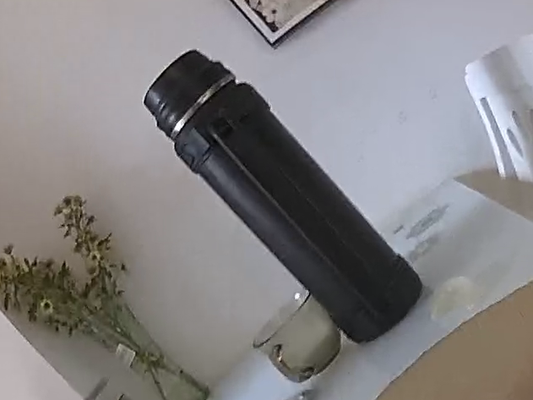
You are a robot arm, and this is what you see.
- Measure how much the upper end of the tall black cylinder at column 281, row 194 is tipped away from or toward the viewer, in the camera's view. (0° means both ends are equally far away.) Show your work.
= Ends: upper column 168, row 66; lower column 396, row 323
Axis, lower to upper (right, down, forward): [-0.67, -0.74, 0.04]
Result: 2 degrees away from the viewer
